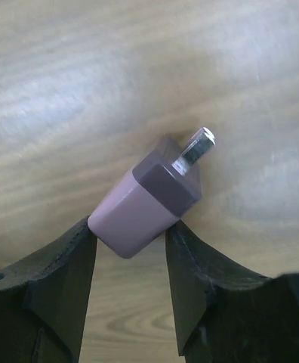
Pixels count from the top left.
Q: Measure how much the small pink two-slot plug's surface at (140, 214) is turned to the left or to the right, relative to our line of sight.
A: To the left by 7°.
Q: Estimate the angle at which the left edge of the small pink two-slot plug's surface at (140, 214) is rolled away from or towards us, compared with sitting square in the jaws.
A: Away from us by 6°.
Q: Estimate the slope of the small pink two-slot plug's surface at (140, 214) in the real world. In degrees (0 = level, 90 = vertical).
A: 2°.
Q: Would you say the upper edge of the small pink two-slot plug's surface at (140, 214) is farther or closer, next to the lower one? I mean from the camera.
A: Closer.
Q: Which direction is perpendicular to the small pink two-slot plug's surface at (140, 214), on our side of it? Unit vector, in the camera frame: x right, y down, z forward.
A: [-0.08, 0.35, -0.93]
